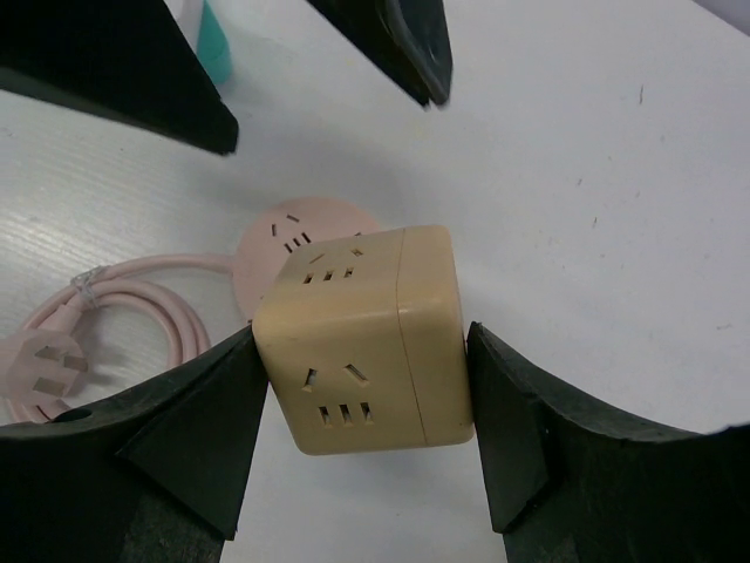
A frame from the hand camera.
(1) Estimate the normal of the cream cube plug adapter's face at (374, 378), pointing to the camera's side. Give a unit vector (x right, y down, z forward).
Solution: [-0.09, 0.45, -0.89]
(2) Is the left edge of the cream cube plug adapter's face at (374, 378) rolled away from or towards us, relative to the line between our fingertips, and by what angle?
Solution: Away from us by 3°
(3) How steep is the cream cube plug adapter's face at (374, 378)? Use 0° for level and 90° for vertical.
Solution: 46°
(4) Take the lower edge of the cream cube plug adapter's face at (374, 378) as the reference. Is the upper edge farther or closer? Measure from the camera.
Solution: Closer
